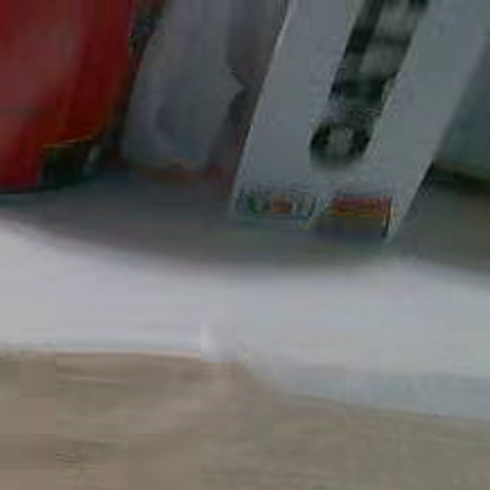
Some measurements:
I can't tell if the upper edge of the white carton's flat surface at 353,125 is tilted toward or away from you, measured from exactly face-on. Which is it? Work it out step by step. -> Normal (right, down, forward): x=-0.12, y=0.41, z=-0.90
Result: Toward.
